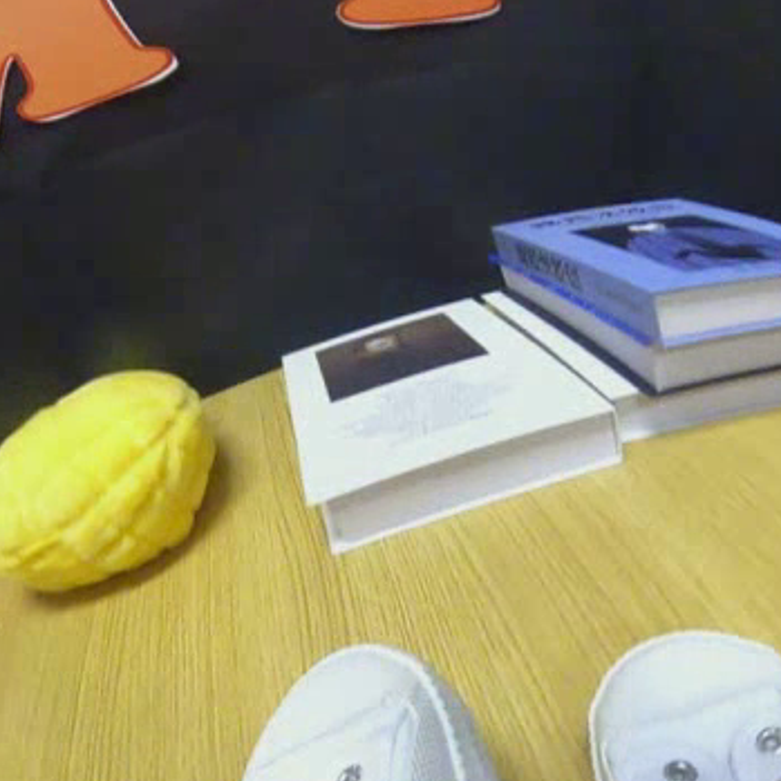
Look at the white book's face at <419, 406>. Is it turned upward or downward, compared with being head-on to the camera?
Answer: up
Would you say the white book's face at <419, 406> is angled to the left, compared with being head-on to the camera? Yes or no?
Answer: yes
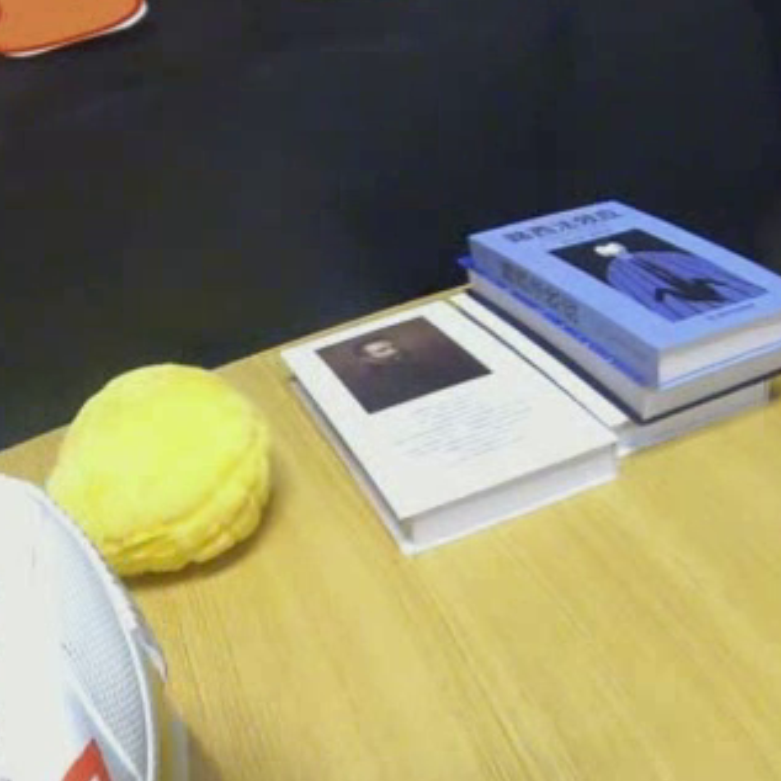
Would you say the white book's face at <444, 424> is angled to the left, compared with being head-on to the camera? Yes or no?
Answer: yes
